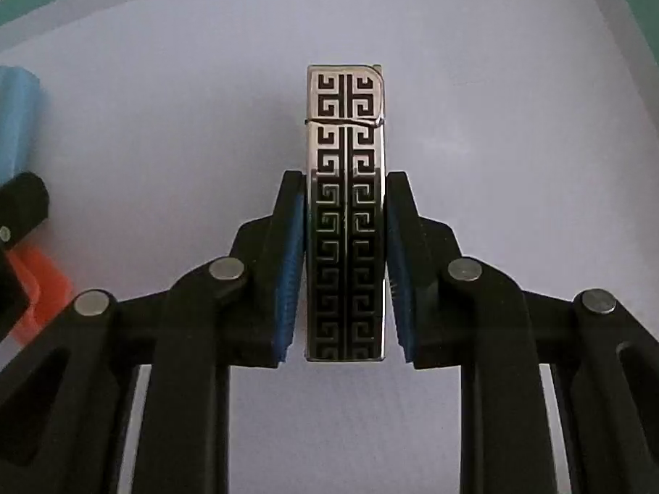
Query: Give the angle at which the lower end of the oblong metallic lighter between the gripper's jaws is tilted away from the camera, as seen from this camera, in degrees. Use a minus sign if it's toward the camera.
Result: 4
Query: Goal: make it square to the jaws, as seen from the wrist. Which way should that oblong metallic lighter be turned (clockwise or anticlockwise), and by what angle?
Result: turn it 1 deg anticlockwise
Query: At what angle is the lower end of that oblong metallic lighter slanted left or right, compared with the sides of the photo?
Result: 1 deg left
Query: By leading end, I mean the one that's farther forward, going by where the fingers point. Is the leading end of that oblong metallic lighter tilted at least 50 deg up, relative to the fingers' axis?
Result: yes
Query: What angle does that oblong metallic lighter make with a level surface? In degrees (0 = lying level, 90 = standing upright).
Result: 8 deg
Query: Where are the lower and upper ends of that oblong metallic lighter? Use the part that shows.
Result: (341, 361) and (344, 65)
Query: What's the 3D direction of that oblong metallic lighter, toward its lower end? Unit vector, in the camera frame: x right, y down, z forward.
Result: [-0.01, 0.99, 0.14]
